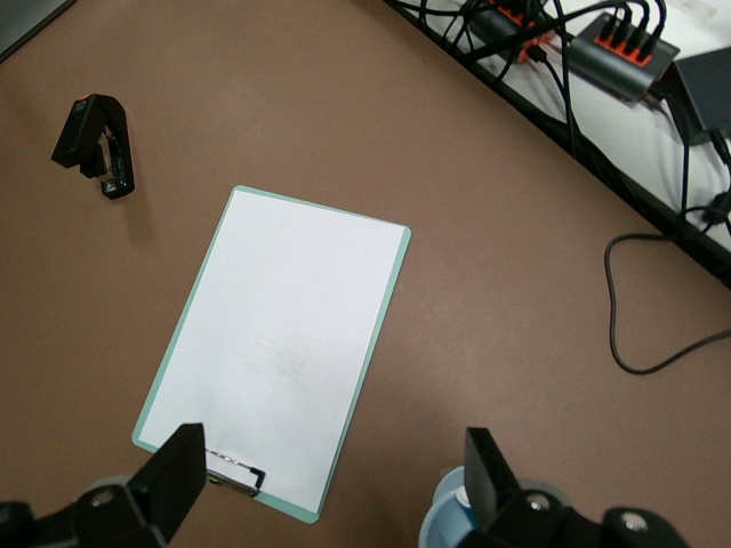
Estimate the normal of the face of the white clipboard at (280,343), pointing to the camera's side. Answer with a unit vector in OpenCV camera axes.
(-0.20, -0.27, -0.94)
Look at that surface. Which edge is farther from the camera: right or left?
Left.
